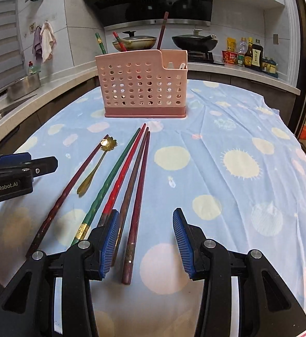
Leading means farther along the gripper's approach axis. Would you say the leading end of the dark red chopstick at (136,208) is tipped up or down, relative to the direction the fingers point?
up
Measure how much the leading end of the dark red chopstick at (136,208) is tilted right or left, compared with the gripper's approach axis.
6° right
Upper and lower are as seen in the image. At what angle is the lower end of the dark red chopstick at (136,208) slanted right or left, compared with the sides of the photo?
9° left
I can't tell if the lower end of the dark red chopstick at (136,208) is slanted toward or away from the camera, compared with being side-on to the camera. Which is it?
toward the camera
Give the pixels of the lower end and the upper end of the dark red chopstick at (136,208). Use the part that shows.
(125,284) and (149,131)
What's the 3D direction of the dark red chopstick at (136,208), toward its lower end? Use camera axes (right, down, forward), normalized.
[-0.07, 0.68, -0.73]
